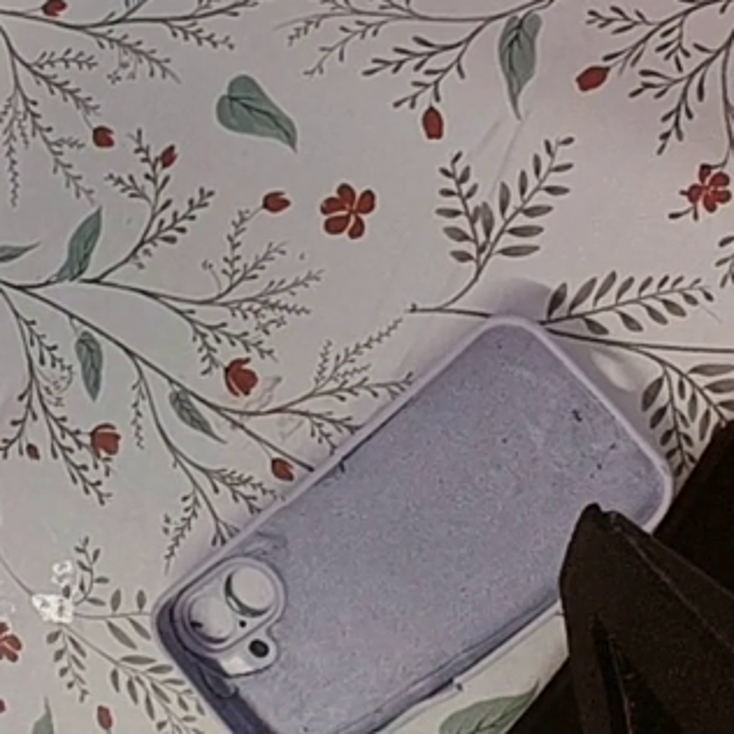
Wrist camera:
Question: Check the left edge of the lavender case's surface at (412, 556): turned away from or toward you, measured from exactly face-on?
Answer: away

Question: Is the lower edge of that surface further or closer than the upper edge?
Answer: further

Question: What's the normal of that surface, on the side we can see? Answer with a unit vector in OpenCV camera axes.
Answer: [-0.20, 0.08, -0.98]

